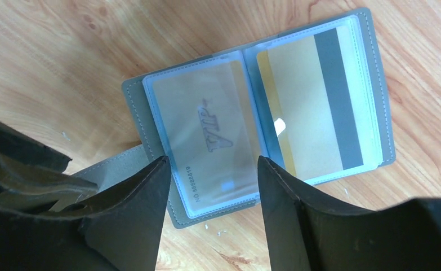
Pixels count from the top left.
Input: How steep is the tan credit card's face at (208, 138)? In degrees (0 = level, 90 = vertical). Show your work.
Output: Normal (right, down, forward): x=0.08, y=0.22, z=-0.97
Up: x=0.03, y=0.20, z=-0.98
Result: 3°
